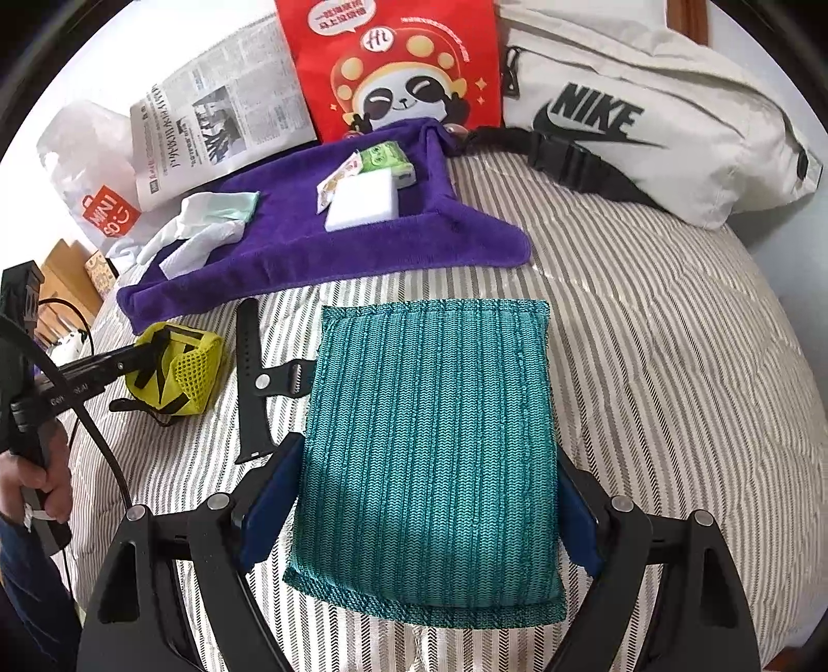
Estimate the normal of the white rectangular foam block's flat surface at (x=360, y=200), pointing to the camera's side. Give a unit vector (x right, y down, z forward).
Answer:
[-0.19, -0.51, -0.84]
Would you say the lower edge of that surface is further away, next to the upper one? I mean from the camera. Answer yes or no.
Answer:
No.
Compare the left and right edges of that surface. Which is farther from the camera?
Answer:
Left.
